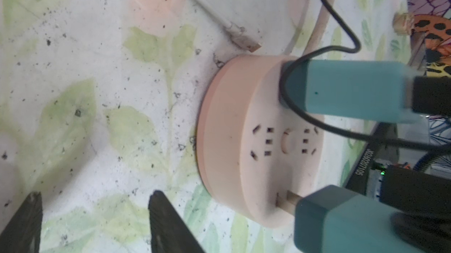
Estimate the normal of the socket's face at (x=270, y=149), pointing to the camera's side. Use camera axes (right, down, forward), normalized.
(0.80, 0.19, -0.57)
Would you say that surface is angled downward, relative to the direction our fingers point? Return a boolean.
false
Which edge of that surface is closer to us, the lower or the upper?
upper
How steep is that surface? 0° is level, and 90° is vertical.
2°
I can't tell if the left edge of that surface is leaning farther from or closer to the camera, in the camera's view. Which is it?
closer
